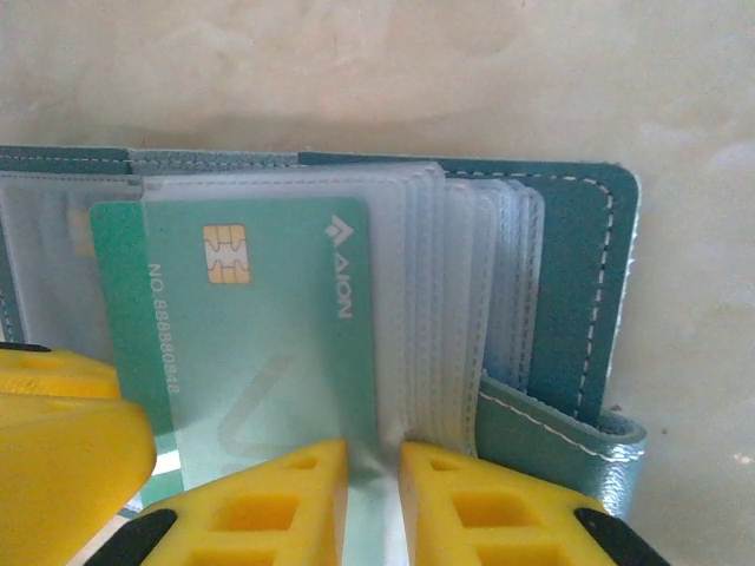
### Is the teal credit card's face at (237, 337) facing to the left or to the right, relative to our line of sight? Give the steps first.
Normal (right, down, forward): x=-0.24, y=0.26, z=-0.94
Result: left

